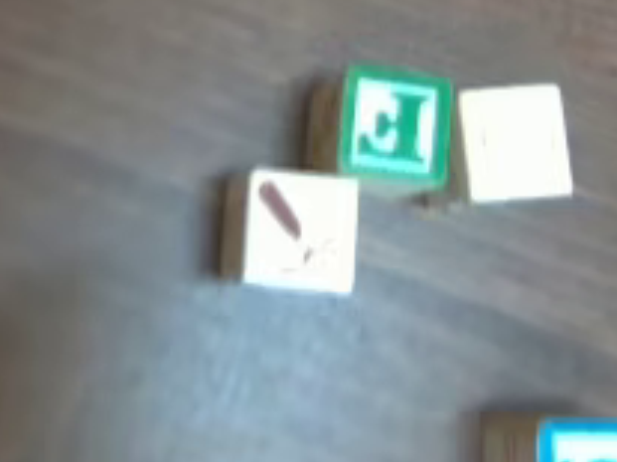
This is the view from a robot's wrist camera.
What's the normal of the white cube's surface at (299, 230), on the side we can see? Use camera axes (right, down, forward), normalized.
[0.28, -0.08, -0.96]
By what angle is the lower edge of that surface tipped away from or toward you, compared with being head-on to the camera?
5° toward
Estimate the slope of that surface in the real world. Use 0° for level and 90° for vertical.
1°
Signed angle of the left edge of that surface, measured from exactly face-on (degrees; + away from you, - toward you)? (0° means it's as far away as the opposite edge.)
-16
